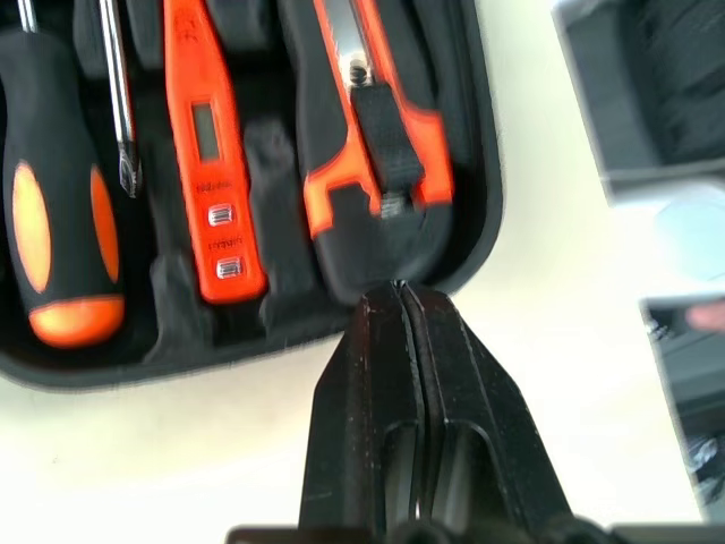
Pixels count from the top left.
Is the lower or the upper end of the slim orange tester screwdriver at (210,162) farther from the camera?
upper
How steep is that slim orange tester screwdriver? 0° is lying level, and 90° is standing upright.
1°
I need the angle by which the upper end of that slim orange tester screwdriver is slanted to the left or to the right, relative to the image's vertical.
left by 8°
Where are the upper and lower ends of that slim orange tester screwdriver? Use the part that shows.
(188,0) and (230,302)
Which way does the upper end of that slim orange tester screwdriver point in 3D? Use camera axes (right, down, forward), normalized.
x=-0.17, y=-0.98, z=0.09
